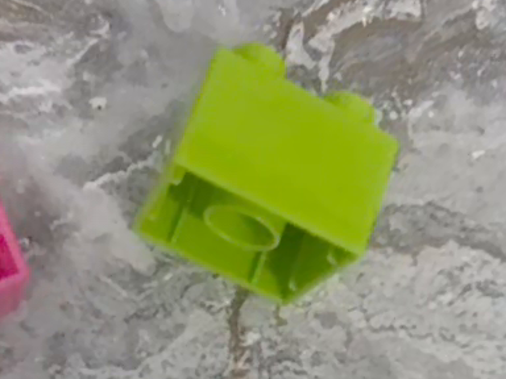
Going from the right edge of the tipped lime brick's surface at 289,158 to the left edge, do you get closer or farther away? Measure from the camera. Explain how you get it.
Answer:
Normal (right, down, forward): [0.31, -0.34, -0.89]
Result: Closer.
